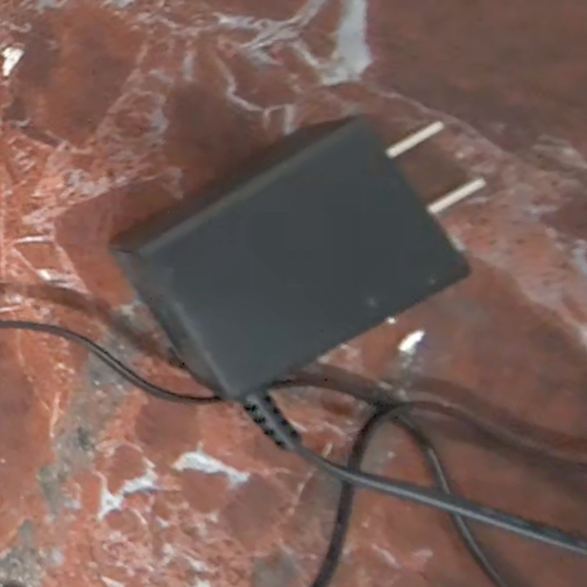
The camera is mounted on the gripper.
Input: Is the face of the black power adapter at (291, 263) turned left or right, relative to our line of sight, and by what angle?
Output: 24° right
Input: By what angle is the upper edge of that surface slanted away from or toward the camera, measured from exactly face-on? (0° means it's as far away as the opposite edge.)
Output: 2° toward
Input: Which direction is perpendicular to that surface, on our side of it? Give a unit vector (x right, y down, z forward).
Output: x=0.41, y=0.06, z=-0.91
